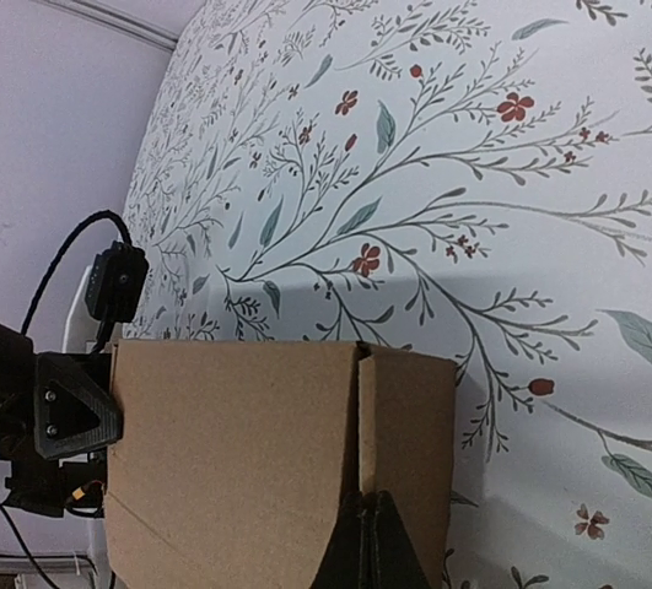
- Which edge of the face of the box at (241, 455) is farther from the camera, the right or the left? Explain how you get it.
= Normal (right, down, forward): x=-0.67, y=-0.20, z=-0.72
Result: left
